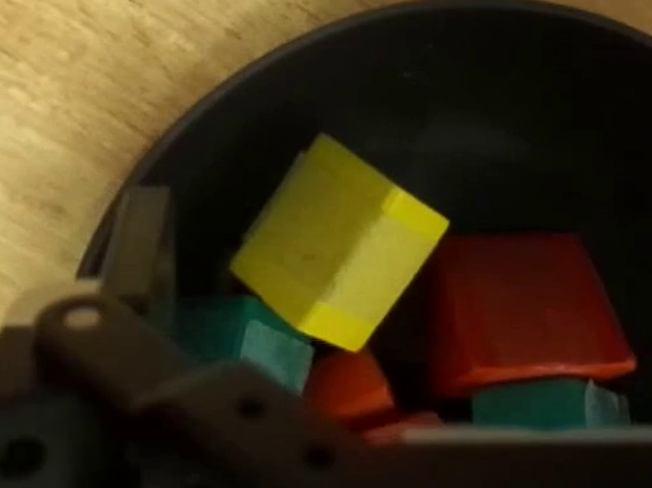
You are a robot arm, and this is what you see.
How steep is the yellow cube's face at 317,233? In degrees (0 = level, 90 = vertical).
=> 40°
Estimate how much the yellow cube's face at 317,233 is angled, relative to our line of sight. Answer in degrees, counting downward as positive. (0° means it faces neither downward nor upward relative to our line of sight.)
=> -6
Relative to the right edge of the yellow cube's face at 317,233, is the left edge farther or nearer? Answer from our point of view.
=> farther
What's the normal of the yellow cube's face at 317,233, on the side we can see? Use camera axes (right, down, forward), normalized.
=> [-0.42, -0.08, -0.90]
